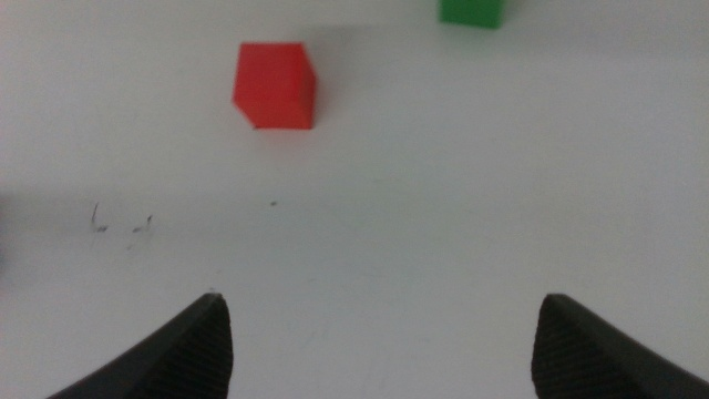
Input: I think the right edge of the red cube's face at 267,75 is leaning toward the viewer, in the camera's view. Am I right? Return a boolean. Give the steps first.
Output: Normal (right, down, forward): [-0.10, -0.05, -0.99]
Result: true
